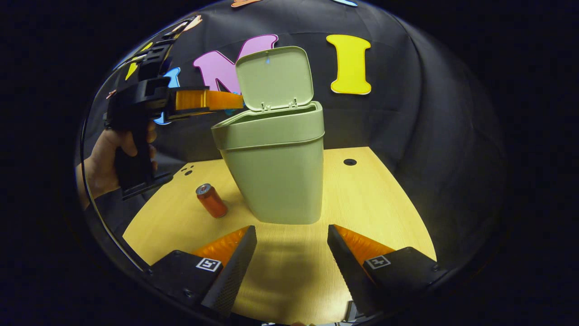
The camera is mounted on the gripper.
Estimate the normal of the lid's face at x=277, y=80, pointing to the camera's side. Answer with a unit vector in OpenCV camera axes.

x=-0.13, y=0.55, z=-0.83

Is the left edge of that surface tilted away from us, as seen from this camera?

Yes.

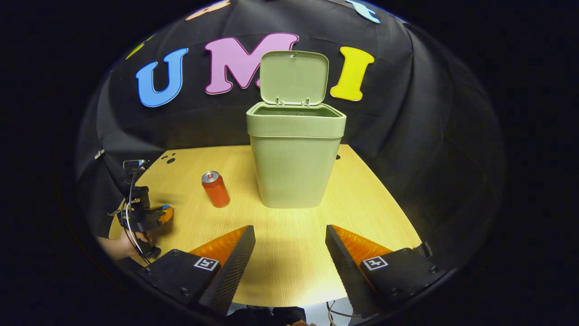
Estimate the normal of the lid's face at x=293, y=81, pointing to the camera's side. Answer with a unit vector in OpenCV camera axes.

x=0.06, y=0.59, z=-0.80

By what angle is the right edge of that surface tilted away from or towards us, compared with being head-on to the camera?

5° away.

